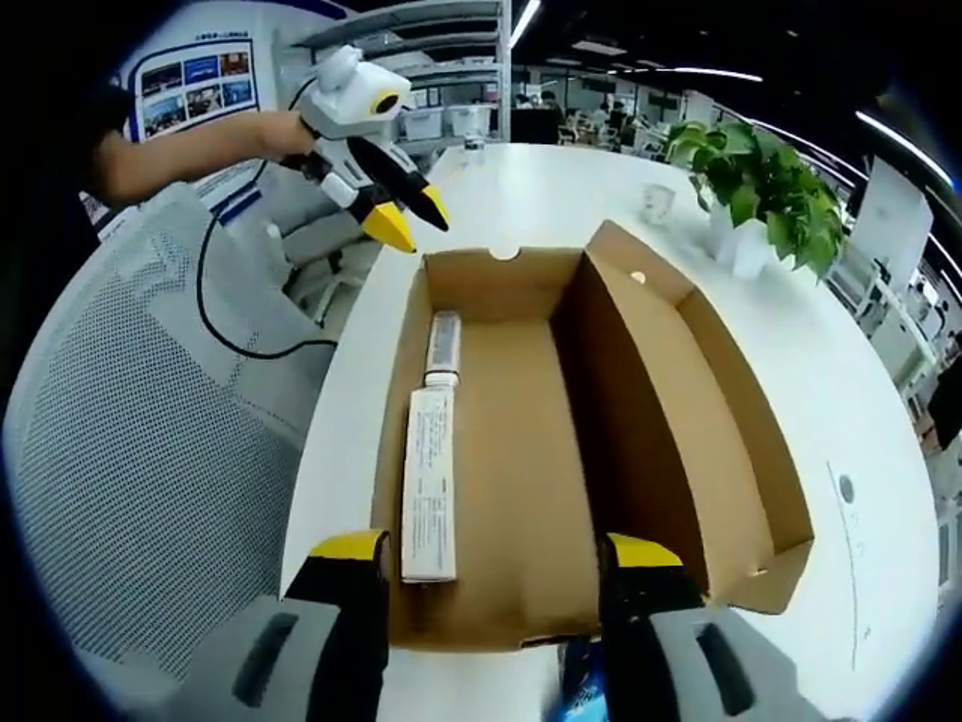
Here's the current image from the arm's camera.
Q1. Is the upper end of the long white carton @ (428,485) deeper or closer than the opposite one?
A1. deeper

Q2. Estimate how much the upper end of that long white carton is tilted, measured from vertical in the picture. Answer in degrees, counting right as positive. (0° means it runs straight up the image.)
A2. 1

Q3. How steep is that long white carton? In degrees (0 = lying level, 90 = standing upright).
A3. 0°

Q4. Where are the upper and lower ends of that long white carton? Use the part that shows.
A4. (432,386) and (429,583)

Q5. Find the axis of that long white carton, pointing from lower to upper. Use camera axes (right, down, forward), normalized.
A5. x=-0.05, y=-0.74, z=0.68

